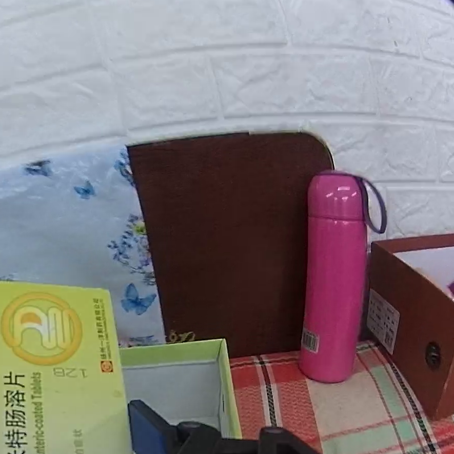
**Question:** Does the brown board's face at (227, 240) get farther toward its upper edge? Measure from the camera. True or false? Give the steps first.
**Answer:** Normal (right, down, forward): x=0.17, y=0.22, z=-0.96
Result: False

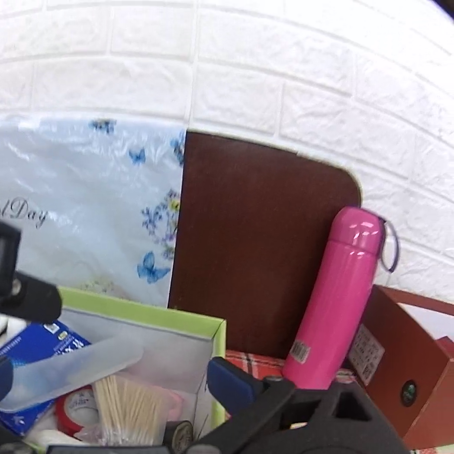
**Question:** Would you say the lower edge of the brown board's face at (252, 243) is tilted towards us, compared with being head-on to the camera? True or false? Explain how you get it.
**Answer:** Normal (right, down, forward): x=0.07, y=0.17, z=-0.98
Result: False

